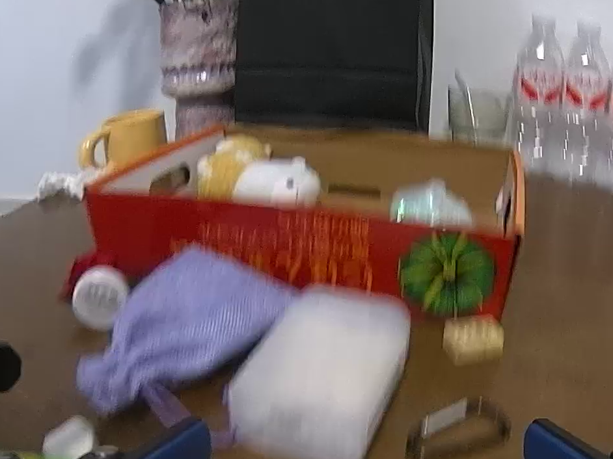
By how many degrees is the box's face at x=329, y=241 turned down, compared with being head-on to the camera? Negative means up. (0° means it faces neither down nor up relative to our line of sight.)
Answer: 27
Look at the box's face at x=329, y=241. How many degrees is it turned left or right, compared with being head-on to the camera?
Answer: 21 deg left
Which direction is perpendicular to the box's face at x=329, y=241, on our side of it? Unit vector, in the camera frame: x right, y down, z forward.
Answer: x=-0.36, y=0.42, z=-0.83
